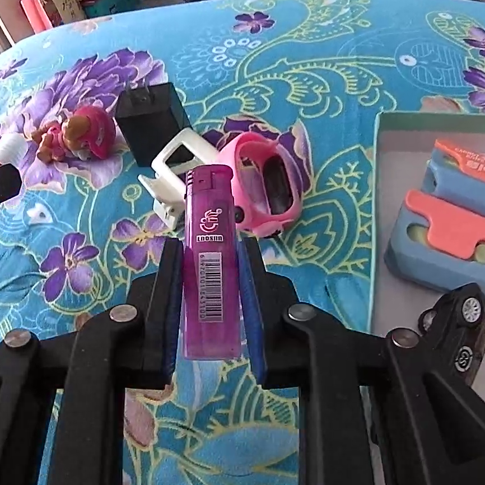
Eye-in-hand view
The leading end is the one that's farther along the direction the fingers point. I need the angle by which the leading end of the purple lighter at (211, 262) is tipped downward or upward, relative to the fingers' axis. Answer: 36 degrees upward
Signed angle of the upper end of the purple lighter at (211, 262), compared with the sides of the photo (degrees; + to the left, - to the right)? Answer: 1
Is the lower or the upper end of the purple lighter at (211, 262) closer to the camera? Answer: The lower end
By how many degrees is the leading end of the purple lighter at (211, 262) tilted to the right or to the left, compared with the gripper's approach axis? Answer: 1 degree to the left
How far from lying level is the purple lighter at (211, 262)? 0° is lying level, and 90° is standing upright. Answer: 3 degrees
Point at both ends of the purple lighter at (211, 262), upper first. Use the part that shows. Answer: (209, 165) and (213, 359)
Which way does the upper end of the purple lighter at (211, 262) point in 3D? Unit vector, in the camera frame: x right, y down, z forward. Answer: [-0.07, -0.90, 0.42]
